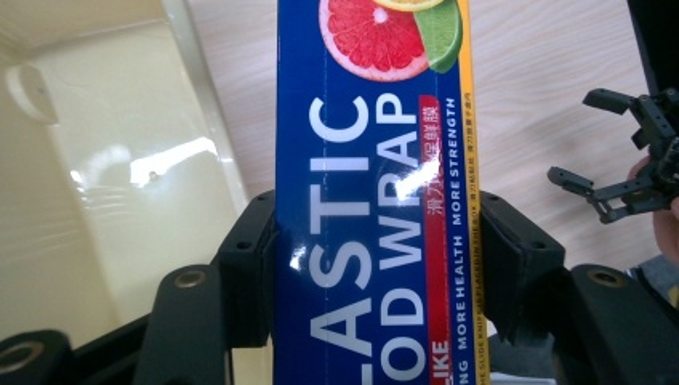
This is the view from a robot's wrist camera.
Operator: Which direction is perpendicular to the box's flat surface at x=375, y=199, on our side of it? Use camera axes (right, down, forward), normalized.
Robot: (0.03, -0.13, -0.99)
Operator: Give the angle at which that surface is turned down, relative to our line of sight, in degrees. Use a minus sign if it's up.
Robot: -6
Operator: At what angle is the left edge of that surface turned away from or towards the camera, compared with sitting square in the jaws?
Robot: 2 degrees towards the camera
